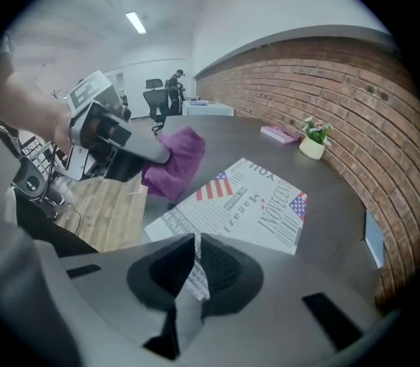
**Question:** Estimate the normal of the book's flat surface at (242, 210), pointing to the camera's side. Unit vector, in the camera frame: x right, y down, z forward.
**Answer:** [0.09, -0.69, -0.72]

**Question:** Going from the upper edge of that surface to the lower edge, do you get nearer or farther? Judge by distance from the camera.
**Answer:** Nearer.

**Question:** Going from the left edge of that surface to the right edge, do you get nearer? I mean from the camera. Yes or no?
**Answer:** No.

